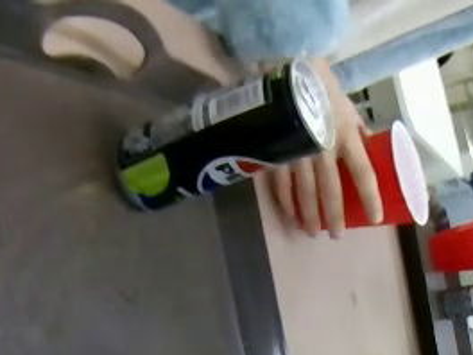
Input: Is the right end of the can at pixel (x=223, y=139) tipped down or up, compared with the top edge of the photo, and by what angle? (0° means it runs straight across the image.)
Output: up by 21°
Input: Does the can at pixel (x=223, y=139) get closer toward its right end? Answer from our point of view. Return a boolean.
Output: true
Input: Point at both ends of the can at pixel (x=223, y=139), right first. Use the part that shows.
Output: (x=330, y=102) and (x=118, y=182)
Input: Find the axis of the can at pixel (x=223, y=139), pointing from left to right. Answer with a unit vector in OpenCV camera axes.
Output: [0.88, -0.30, -0.37]
